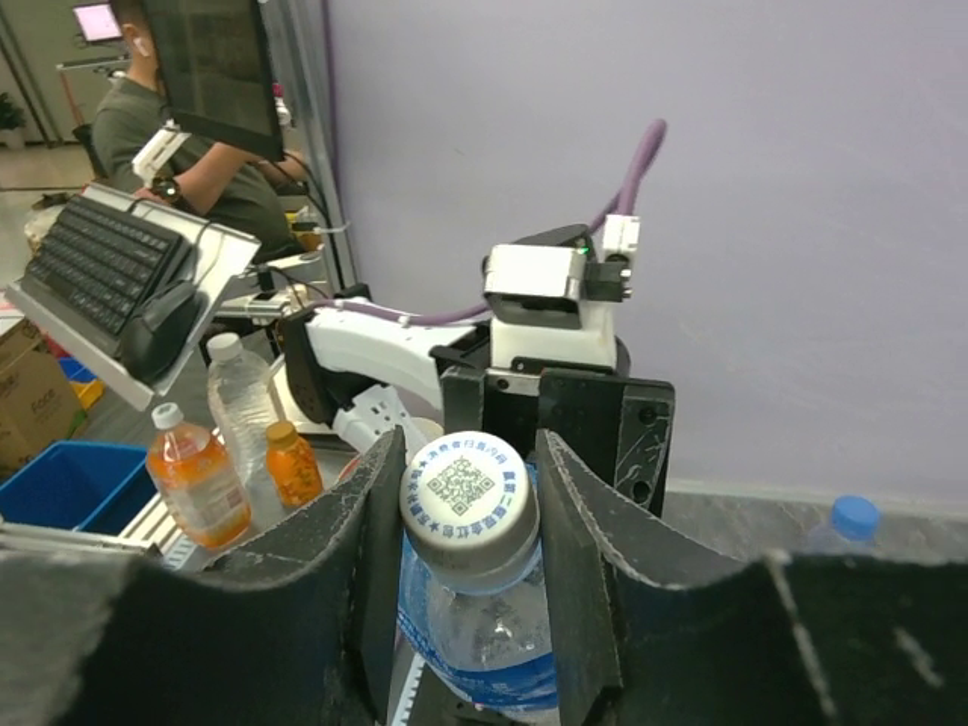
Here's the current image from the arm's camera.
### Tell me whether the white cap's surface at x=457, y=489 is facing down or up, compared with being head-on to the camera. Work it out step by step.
Normal (right, down, forward): (-0.19, -0.65, -0.73)
Result: Up.

